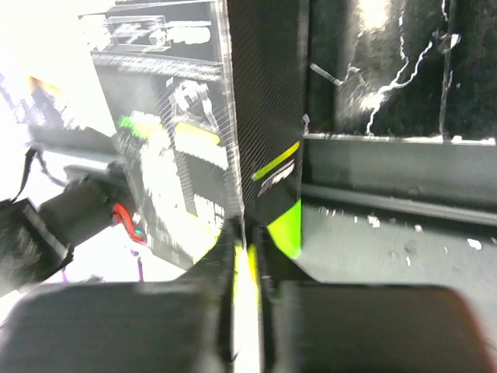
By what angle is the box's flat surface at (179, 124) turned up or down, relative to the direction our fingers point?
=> Up by 14°.
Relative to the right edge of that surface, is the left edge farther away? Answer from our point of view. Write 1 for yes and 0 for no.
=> 1
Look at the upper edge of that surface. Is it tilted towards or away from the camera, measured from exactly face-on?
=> Towards.
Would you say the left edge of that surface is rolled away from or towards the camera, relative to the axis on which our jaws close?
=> Away.
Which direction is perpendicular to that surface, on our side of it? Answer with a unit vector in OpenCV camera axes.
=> [-0.62, 0.46, -0.64]
